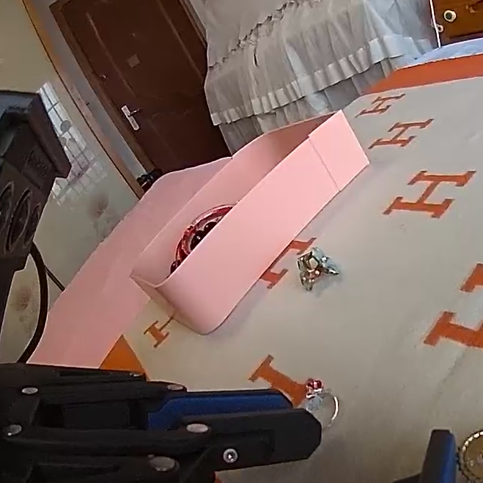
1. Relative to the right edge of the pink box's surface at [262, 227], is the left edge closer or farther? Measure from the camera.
Closer.
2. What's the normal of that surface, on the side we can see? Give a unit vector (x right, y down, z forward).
(0.42, 0.04, -0.91)
